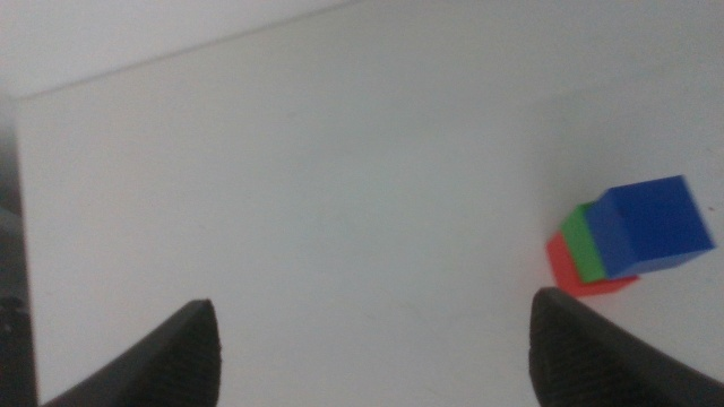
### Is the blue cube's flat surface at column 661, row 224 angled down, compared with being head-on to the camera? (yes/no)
no

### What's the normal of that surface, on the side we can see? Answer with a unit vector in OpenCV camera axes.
[-0.07, -0.35, -0.93]

